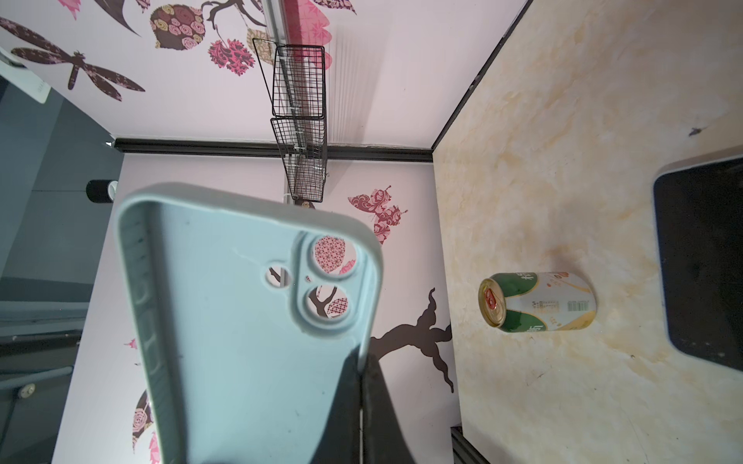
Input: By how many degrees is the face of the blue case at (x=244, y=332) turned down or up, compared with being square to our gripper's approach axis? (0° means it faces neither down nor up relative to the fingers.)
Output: 4 deg up
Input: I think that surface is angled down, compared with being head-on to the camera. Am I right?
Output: yes
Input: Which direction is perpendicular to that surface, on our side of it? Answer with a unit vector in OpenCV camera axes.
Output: [-0.03, 0.43, -0.90]
